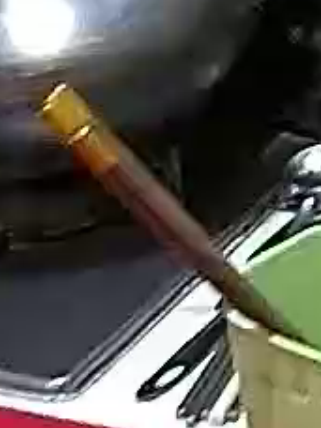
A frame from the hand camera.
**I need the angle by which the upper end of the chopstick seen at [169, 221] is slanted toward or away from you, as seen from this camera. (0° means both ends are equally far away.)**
Toward by 24°

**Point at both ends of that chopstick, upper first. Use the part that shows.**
[46, 94] and [295, 347]

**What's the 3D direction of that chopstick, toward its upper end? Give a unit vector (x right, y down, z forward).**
(-0.65, -0.65, -0.39)

